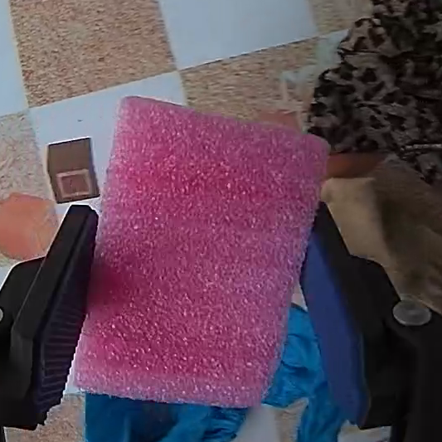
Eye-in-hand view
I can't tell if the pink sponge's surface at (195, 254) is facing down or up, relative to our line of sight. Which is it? down
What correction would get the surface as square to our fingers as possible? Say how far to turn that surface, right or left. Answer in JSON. {"turn": "left", "degrees": 5}
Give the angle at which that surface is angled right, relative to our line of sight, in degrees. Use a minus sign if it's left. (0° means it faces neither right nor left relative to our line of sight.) 6
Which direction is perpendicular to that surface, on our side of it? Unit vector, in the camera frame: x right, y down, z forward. x=0.15, y=0.18, z=-0.97
